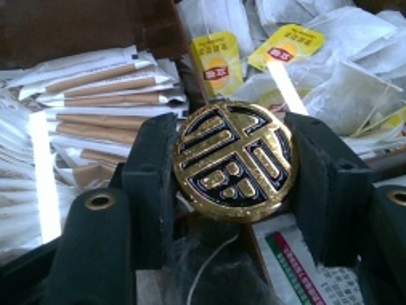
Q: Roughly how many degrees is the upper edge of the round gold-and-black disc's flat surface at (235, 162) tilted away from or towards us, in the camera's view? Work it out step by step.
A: Normal (right, down, forward): [-0.08, -0.53, -0.84]
Result: 30° away.
